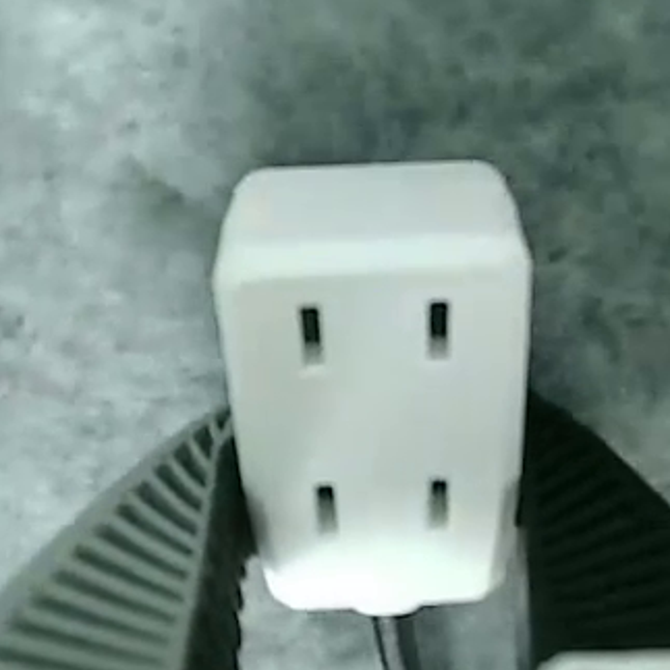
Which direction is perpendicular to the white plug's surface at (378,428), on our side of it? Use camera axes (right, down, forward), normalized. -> (-0.06, 0.58, -0.81)
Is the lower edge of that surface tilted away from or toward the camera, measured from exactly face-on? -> away
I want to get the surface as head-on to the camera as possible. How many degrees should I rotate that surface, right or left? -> turn it 1 degree right
